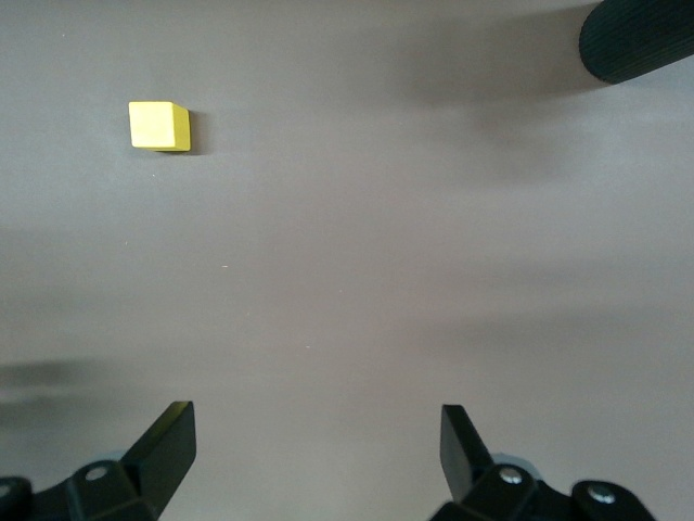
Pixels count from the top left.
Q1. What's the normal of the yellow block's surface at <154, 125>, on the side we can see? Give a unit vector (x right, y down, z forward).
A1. (0.00, 0.16, -0.99)

